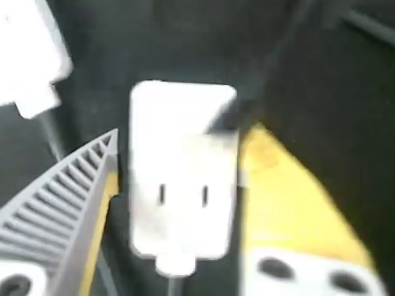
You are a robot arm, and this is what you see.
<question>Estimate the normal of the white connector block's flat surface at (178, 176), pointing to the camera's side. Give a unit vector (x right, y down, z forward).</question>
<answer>x=0.08, y=0.27, z=-0.96</answer>
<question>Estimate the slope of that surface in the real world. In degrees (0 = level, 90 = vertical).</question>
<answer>6 degrees</answer>
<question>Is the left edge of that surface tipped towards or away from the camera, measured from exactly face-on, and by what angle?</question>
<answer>2 degrees towards the camera</answer>
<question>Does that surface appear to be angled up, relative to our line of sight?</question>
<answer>no</answer>
